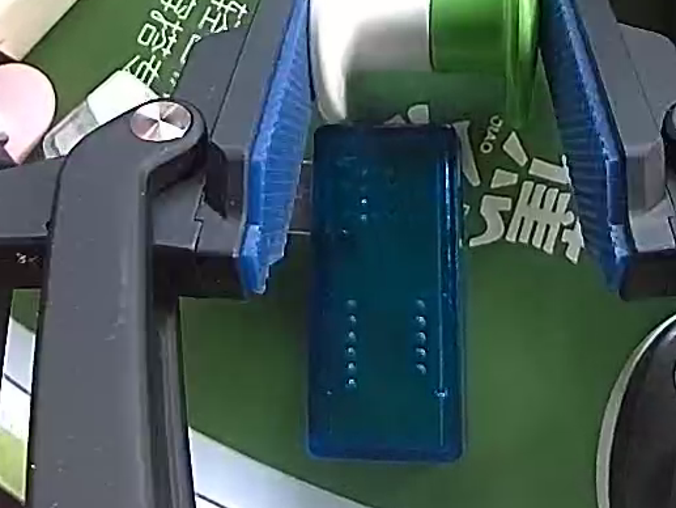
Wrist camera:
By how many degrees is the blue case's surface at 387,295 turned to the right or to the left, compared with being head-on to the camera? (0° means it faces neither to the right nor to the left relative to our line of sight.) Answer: 11 degrees to the left
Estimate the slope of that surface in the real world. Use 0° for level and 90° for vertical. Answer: 4 degrees
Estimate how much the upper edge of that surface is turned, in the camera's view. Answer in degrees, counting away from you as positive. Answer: 1
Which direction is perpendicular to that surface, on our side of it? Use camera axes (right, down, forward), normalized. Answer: [-0.25, -0.08, -0.97]
